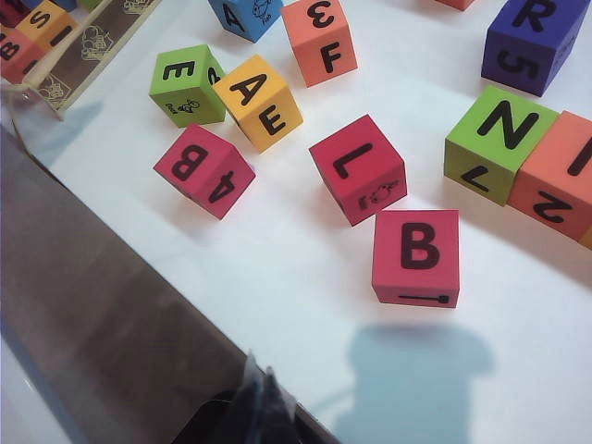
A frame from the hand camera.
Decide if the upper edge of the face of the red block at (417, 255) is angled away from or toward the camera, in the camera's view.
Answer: Away from the camera.
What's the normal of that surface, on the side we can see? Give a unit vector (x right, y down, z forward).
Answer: x=-0.28, y=-0.39, z=-0.88
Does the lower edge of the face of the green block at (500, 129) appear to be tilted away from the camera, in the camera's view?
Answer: Nope.
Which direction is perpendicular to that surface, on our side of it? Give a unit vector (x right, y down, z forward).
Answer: x=-0.29, y=-0.39, z=-0.87
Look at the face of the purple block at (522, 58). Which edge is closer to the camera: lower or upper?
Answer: The upper edge.
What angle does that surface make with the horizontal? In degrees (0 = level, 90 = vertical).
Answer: 89 degrees.
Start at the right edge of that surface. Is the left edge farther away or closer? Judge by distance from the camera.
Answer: Farther away.
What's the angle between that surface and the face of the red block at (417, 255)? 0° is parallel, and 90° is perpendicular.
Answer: 90 degrees.
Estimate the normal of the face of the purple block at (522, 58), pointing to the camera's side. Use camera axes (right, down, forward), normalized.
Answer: x=-0.60, y=0.78, z=-0.16
